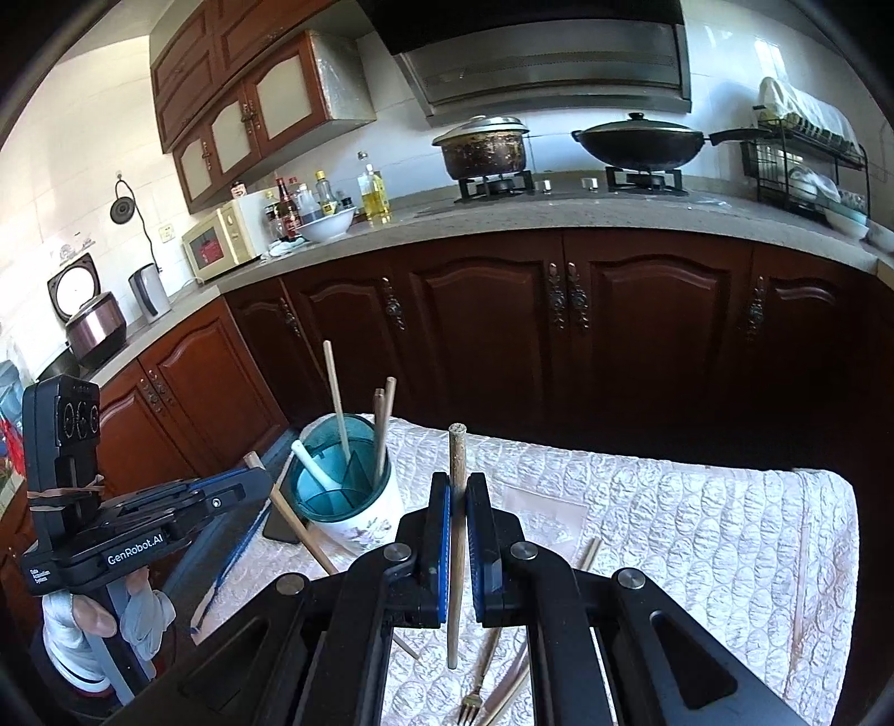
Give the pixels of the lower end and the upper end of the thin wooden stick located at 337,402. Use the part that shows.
349,465 and 327,340
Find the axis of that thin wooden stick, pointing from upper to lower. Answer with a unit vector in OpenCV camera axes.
[0.11, 0.99, 0.12]
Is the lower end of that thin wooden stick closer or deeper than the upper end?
Deeper.
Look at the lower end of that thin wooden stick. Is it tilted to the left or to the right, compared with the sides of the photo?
Right.
